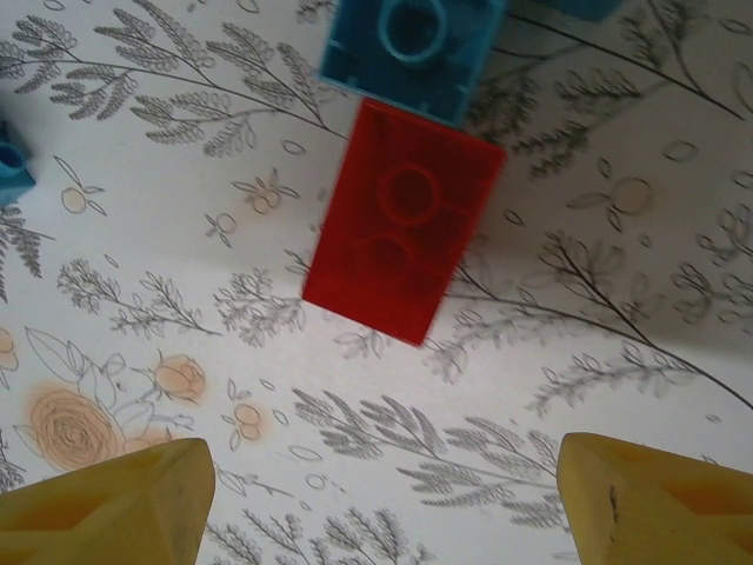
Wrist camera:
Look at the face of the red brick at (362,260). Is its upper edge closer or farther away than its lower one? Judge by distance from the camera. Closer
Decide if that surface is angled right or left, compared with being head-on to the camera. Left
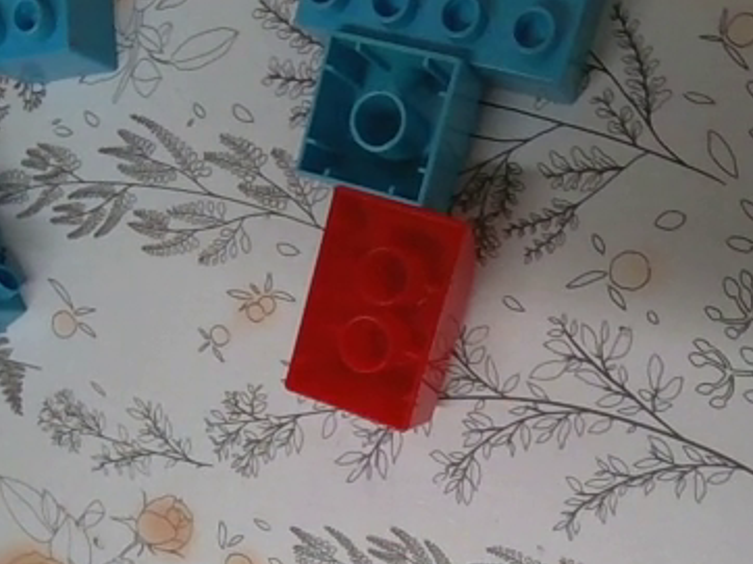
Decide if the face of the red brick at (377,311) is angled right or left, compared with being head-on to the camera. Left
